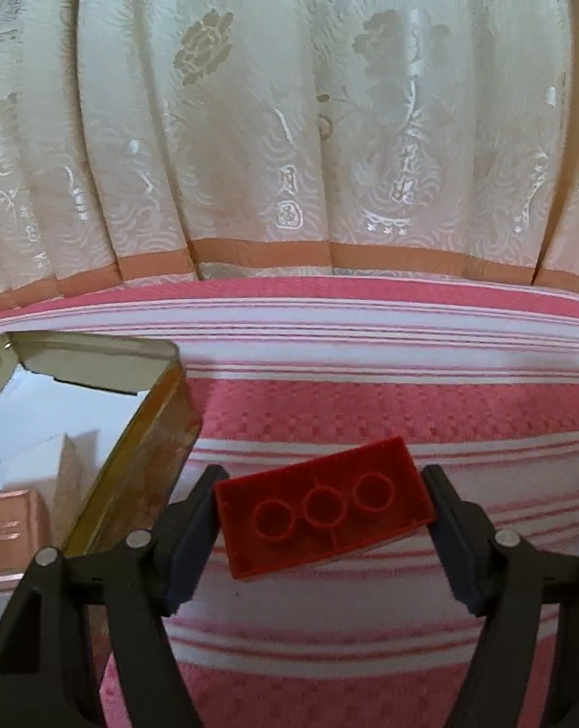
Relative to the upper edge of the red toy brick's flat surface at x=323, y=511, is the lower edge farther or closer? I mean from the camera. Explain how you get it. Normal (right, down, forward): x=-0.06, y=-0.58, z=-0.82
Result: Closer.
